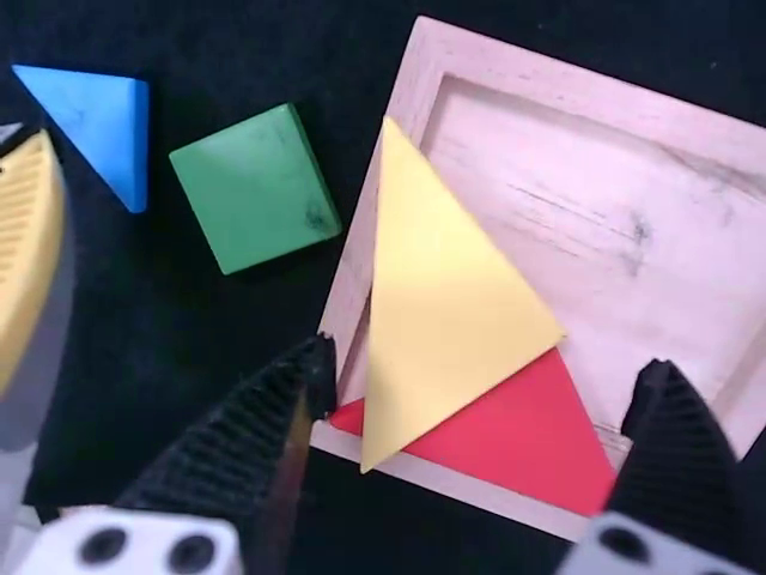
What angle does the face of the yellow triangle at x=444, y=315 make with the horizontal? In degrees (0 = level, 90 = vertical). 2°
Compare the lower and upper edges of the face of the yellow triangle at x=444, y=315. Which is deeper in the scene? lower
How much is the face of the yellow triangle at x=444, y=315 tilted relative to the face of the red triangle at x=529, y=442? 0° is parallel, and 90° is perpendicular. 4°
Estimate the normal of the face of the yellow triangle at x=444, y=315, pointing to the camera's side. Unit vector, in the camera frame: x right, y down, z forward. x=-0.12, y=0.27, z=-0.96
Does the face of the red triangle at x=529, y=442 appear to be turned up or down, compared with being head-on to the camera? down
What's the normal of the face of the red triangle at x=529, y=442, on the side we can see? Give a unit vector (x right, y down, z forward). x=-0.12, y=0.33, z=-0.94
